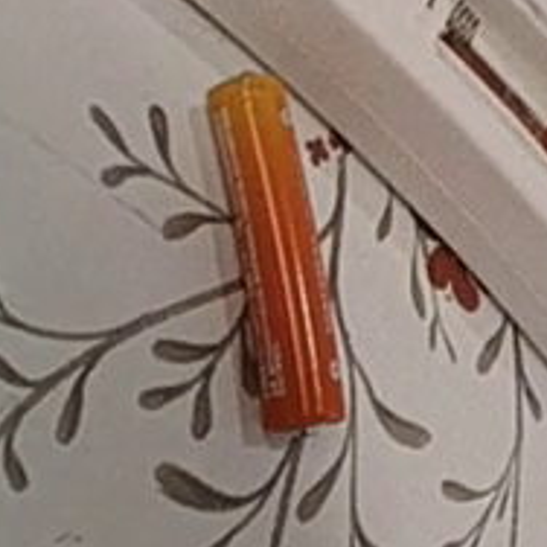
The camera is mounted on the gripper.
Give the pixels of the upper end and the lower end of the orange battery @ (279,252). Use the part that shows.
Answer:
(240,77) and (306,429)
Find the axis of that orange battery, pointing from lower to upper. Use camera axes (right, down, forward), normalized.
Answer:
x=-0.18, y=-0.96, z=0.19
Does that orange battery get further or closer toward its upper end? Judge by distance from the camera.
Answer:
Further.
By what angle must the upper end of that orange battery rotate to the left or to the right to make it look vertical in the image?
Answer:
Turn it 11° right.
